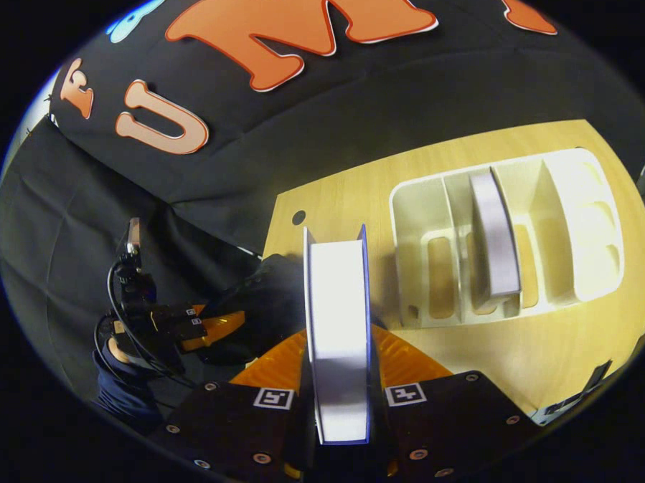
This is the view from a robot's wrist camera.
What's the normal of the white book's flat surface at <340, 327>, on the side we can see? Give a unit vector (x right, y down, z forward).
(-0.07, -0.29, -0.95)

